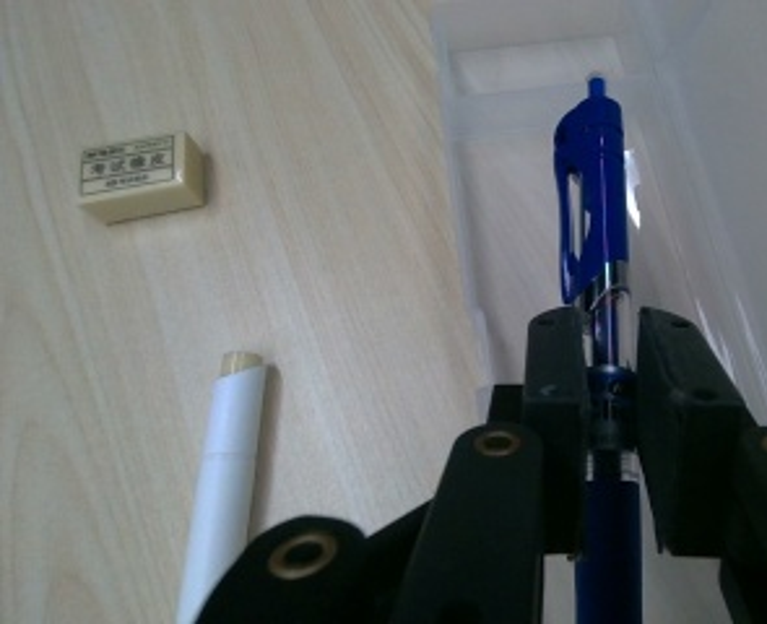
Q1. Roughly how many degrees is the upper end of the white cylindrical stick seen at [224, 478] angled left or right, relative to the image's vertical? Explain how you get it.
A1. Ends: upper [245, 352]; lower [199, 622]
Result: 10 degrees right

